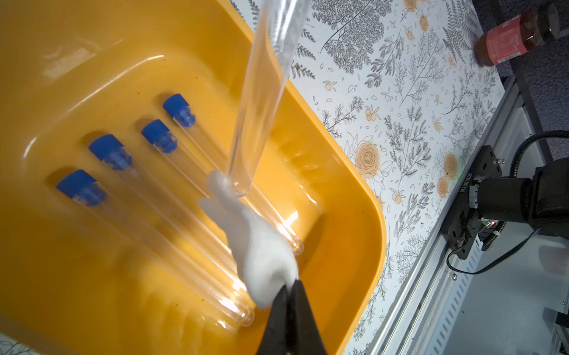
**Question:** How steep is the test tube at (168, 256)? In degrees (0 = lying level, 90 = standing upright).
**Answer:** 1 deg.

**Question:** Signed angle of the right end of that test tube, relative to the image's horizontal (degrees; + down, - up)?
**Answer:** 39

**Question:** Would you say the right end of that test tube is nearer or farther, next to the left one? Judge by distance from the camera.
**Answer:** Farther.

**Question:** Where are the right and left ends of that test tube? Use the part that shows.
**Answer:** (251, 322) and (67, 175)

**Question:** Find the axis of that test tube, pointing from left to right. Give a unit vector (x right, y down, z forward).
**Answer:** (0.64, 0.71, 0.29)

